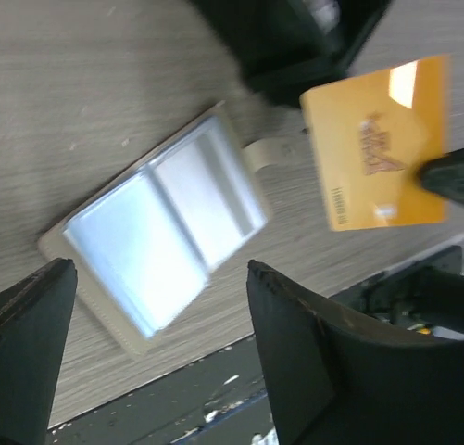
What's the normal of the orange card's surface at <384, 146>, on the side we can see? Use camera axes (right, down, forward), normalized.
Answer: (-0.25, 0.59, -0.77)
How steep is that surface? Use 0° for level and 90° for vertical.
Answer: 59 deg.
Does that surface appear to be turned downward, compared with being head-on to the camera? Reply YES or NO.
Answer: YES
